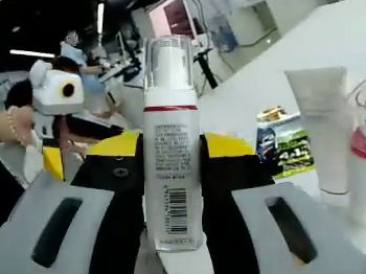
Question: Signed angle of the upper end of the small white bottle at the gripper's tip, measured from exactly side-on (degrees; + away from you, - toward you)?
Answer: -4

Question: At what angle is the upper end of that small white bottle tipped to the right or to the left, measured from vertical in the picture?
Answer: 3° left

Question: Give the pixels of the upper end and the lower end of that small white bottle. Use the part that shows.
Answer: (165, 37) and (178, 250)

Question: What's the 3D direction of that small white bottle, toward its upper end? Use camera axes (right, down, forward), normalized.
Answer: x=-0.07, y=-1.00, z=-0.02

